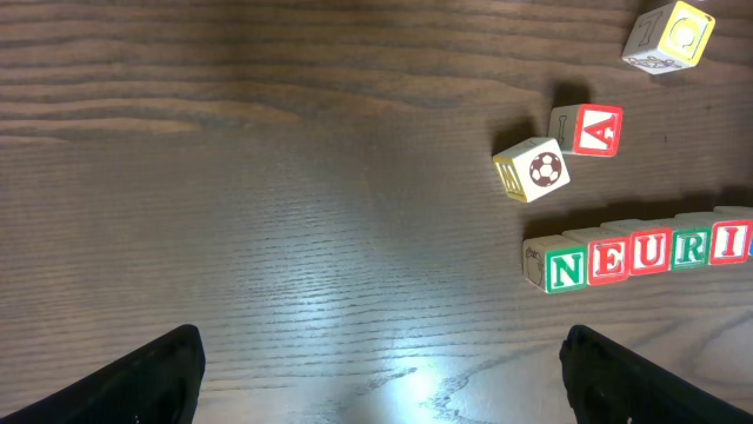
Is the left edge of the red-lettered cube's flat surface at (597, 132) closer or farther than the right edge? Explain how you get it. Normal (right, down, forward): x=0.09, y=0.18, z=-0.98
Result: Closer
